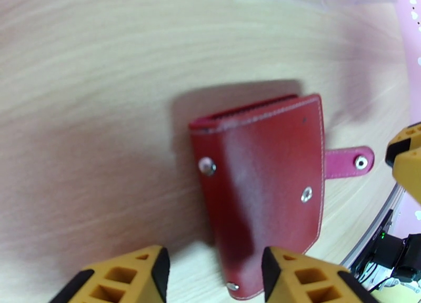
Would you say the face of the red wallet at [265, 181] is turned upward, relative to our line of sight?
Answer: nope
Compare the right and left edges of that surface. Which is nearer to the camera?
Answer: the left edge
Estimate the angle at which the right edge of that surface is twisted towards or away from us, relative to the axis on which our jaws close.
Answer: 30 degrees away from us
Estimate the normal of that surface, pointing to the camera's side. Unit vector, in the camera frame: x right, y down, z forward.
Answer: [0.50, 0.18, -0.85]
